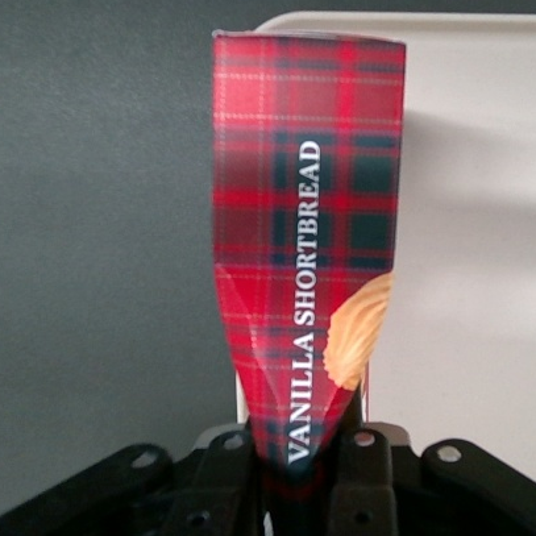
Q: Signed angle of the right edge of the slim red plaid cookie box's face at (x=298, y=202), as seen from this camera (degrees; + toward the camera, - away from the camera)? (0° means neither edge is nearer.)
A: 1
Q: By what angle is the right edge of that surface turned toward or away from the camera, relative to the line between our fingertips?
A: Away by 3 degrees.
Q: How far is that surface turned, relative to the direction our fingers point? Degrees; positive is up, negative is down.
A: 2
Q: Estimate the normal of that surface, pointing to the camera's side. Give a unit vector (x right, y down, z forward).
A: [-0.08, 0.20, -0.98]
